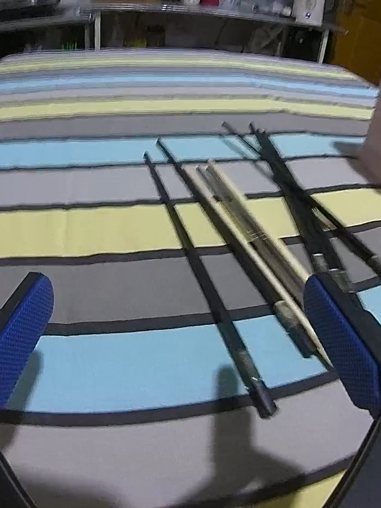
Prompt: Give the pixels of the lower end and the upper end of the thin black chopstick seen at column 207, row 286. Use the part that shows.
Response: column 270, row 416 and column 144, row 153

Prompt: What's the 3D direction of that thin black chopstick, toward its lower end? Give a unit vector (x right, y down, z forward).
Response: (0.34, 0.72, -0.60)

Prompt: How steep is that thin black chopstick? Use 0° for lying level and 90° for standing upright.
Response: 0°

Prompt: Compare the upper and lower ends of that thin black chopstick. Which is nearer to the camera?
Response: Lower

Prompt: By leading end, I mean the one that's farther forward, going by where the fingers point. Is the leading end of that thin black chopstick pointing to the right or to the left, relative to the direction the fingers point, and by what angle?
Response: 19° left

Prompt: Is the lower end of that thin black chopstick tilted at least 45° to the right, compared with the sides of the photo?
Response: No

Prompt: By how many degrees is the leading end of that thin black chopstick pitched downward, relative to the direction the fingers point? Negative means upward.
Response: -22

